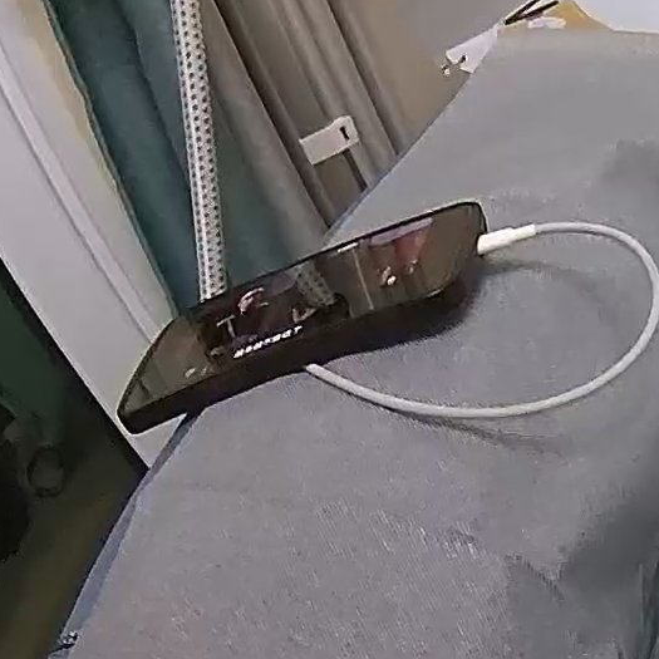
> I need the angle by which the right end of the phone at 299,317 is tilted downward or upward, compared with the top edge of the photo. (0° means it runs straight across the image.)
23 degrees up.
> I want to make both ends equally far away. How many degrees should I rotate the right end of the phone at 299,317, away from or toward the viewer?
Turn it 22 degrees away from the viewer.
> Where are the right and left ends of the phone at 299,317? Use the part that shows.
492,245 and 115,405
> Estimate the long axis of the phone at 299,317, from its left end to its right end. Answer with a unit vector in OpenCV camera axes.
(0.89, -0.31, -0.34)
